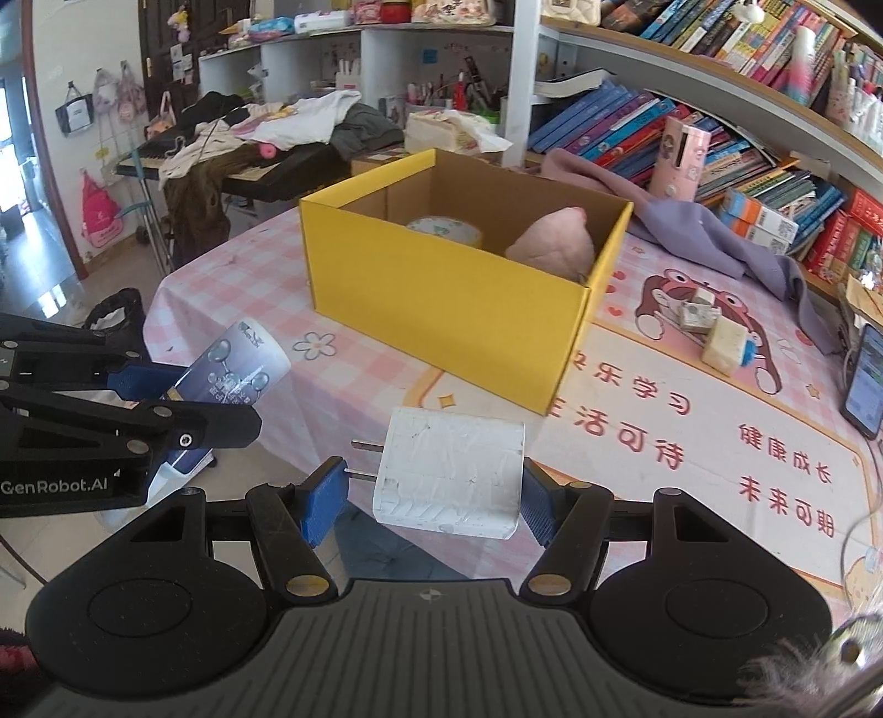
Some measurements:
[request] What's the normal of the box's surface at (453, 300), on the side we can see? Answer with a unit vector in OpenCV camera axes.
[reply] (-0.51, 0.57, -0.64)
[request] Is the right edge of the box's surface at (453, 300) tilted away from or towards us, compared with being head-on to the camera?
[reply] towards
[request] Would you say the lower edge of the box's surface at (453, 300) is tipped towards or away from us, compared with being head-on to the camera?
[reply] away
